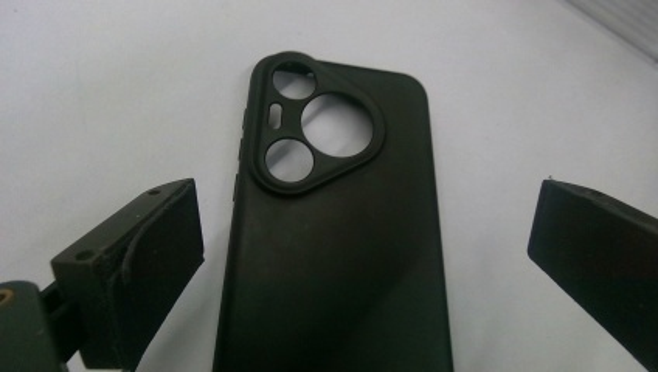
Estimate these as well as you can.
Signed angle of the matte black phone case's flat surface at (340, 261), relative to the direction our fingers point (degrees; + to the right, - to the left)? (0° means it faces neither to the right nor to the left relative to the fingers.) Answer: 13
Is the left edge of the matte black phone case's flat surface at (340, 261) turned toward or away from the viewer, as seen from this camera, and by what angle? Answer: toward the viewer by 13 deg
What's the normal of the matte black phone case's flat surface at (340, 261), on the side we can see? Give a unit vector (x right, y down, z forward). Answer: (0.19, -0.31, -0.93)
